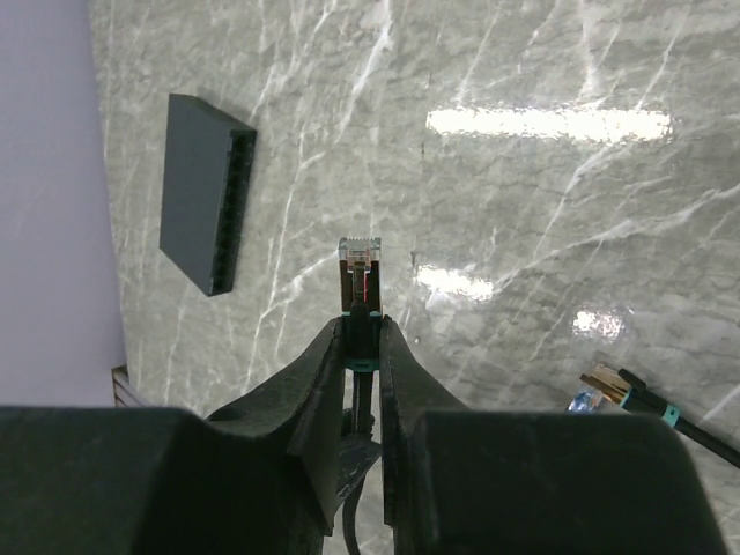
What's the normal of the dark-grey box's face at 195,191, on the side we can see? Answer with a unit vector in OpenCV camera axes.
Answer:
[-0.66, 0.19, -0.73]
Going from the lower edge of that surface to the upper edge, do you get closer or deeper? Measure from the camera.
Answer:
Closer
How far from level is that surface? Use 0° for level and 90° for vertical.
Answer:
0 degrees
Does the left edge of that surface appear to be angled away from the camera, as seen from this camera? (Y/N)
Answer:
Y
